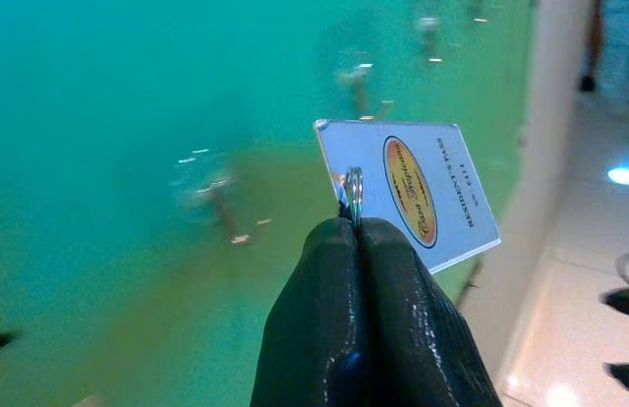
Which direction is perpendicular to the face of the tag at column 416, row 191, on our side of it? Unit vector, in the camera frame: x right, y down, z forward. [0.61, -0.29, -0.73]
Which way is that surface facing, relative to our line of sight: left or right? right
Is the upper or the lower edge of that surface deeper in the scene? the upper edge
